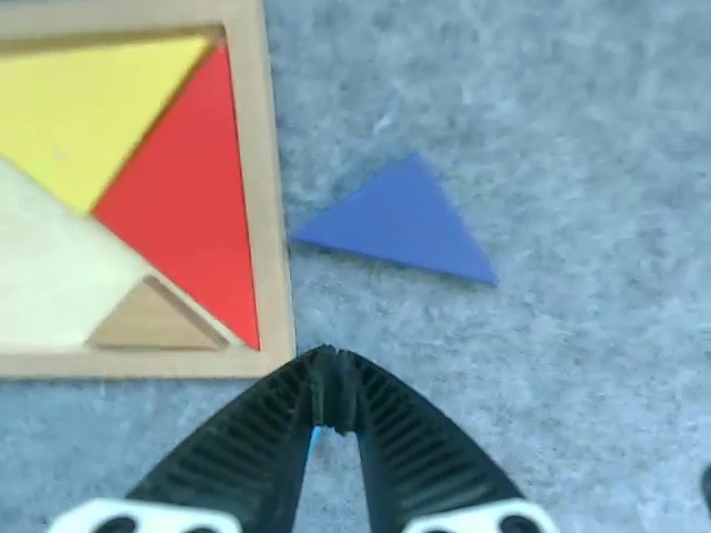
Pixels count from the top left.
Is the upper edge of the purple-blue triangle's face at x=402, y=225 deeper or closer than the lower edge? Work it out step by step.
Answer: Normal (right, down, forward): x=-0.11, y=0.25, z=-0.96
Result: Closer
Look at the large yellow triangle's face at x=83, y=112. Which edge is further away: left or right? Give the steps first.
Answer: Normal (right, down, forward): x=-0.10, y=0.25, z=-0.96
Result: Left
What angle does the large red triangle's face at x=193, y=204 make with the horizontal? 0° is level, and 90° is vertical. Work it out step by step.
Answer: Normal (right, down, forward): x=-0.07, y=0.27, z=-0.96
Up: x=-0.09, y=0.26, z=-0.96
Result: 1 degree
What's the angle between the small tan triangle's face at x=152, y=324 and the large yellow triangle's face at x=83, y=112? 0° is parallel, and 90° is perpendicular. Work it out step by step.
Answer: Normal (right, down, forward): x=-0.06, y=0.28, z=-0.96
Other normal: x=-0.10, y=0.25, z=-0.96
Result: 3 degrees
